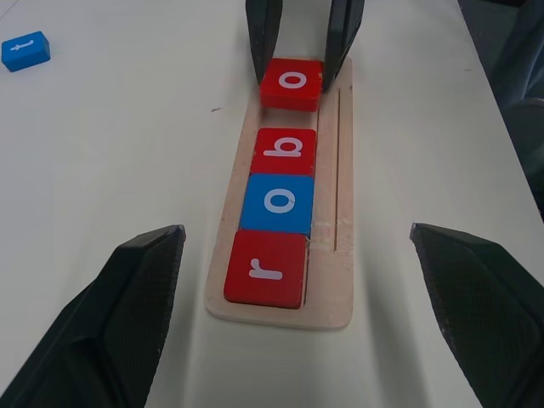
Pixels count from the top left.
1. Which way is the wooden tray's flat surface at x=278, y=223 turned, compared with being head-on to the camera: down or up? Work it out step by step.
Normal (right, down, forward): (-0.08, -0.55, -0.83)
Result: up
